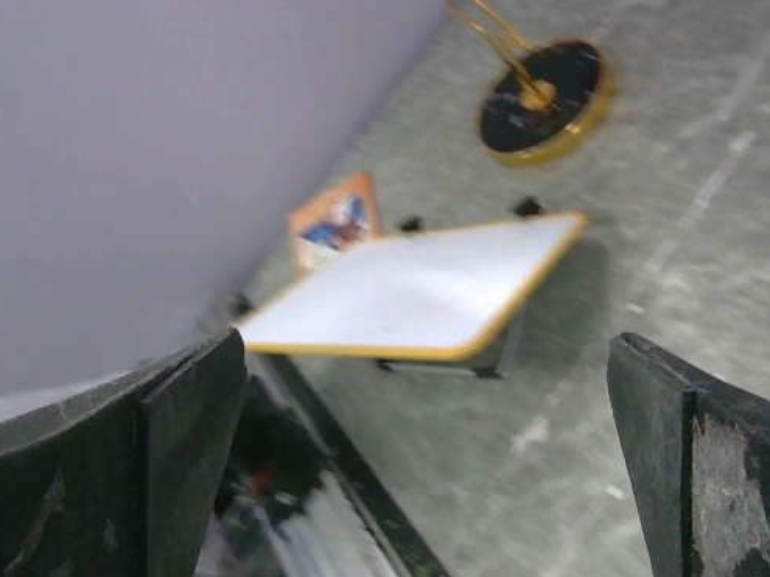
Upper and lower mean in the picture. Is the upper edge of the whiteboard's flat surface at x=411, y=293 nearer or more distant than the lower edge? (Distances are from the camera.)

more distant

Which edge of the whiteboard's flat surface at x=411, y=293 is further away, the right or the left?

left

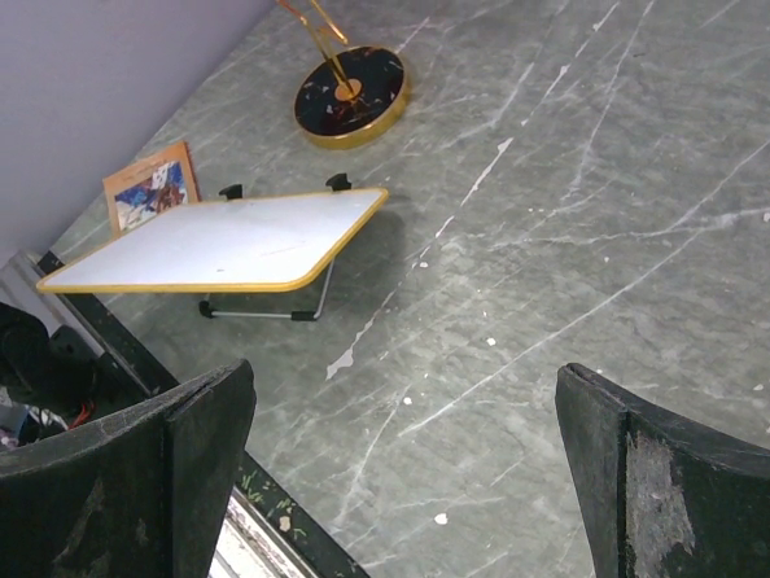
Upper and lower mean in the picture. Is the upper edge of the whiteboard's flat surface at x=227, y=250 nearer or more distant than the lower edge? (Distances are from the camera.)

more distant

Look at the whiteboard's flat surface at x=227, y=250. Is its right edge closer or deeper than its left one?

closer

